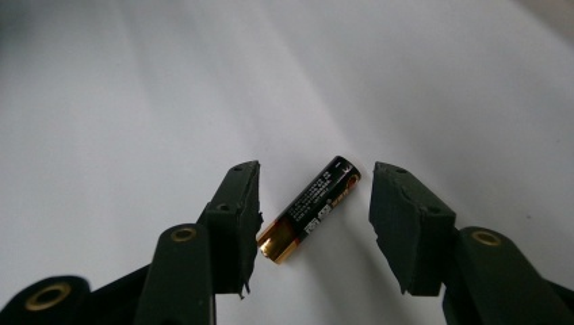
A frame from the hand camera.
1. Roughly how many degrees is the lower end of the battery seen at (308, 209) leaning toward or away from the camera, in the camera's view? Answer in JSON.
{"direction": "none", "degrees": 0}
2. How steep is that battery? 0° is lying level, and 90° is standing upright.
1°
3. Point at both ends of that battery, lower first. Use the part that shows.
(264, 256) and (351, 163)
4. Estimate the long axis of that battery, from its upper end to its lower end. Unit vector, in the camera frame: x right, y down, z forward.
[-0.69, 0.72, -0.07]
